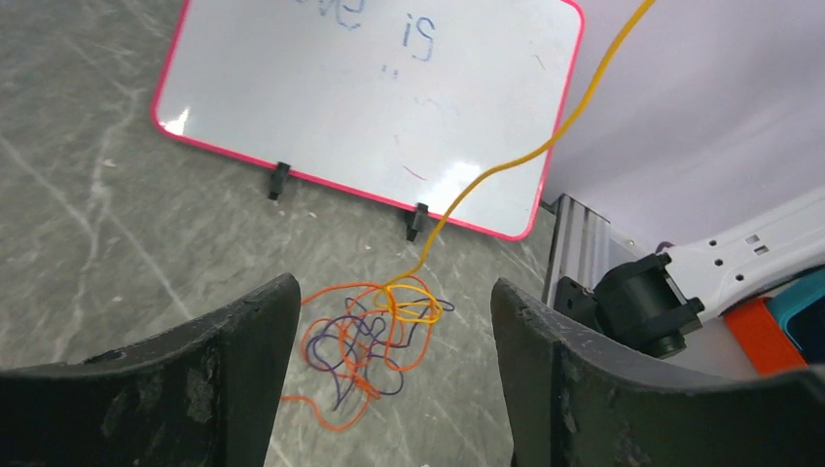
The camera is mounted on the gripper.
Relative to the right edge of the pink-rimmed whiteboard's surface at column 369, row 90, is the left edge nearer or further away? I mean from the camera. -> nearer
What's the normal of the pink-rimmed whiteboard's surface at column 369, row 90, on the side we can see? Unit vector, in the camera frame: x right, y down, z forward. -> (0.23, 0.03, -0.97)
